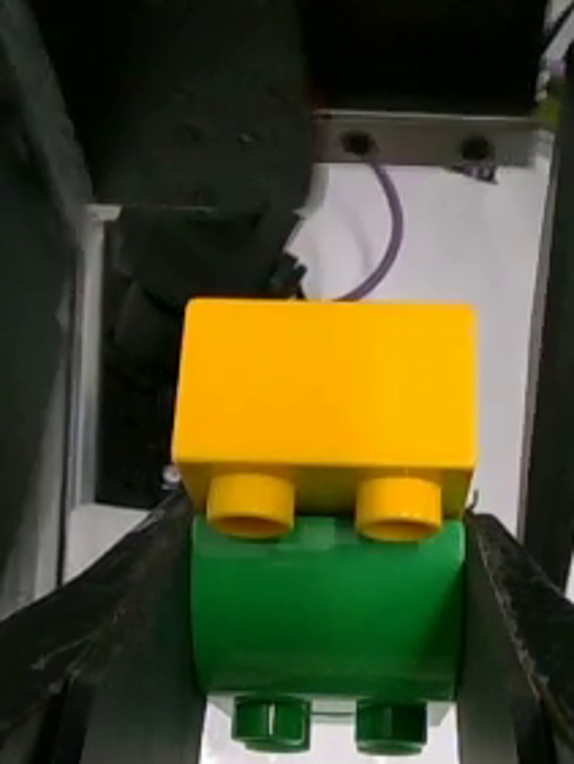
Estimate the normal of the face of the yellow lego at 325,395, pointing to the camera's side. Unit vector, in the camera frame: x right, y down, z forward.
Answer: x=-0.06, y=-0.34, z=-0.94
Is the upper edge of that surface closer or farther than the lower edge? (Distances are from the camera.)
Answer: farther
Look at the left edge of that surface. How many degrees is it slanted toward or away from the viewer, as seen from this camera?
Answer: 2° away from the viewer
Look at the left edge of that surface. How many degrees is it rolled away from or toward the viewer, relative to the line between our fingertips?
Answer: 1° toward the viewer
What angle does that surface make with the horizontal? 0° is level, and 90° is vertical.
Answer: 30°
